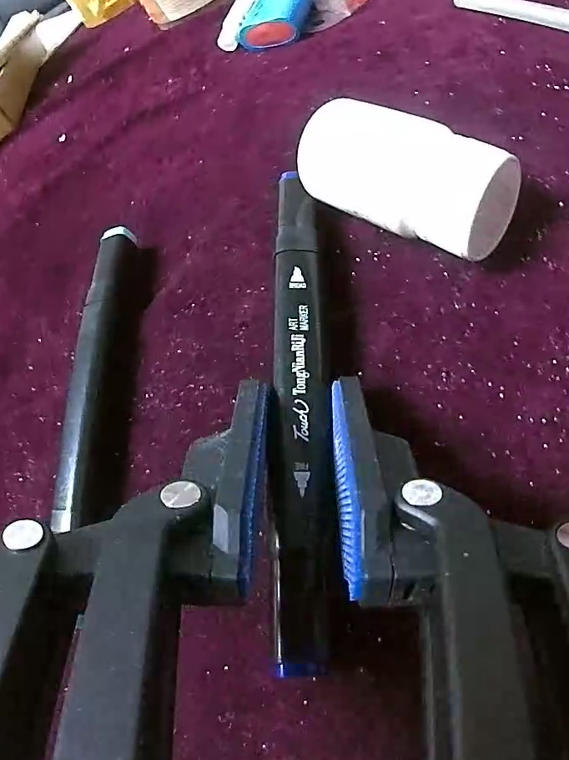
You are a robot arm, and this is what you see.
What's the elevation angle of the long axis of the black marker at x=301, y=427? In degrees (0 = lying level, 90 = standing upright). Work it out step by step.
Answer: Ends: upper x=295, y=173; lower x=306, y=676
Axis, lower to upper (right, down, forward): x=-0.01, y=-0.91, z=0.41
Up: x=-0.42, y=-0.37, z=-0.83
Result: 0 degrees
